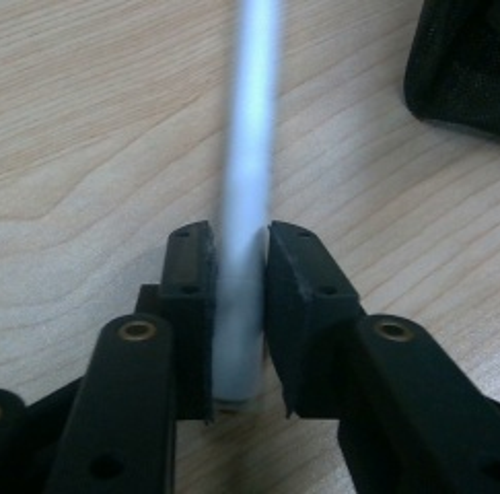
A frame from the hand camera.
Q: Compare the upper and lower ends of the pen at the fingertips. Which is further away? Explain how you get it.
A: Ends: upper [259, 0]; lower [231, 410]
Axis, lower to upper (right, down, forward): x=0.06, y=-0.95, z=0.30
Result: upper
